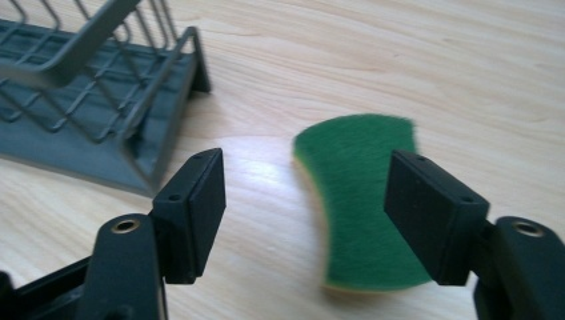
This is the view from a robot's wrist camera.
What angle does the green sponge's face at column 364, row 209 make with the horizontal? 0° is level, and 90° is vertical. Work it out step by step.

Normal (right, down, forward): x=0.01, y=-0.47, z=-0.88
Up: x=0.01, y=-0.49, z=-0.87
Result: 1°.

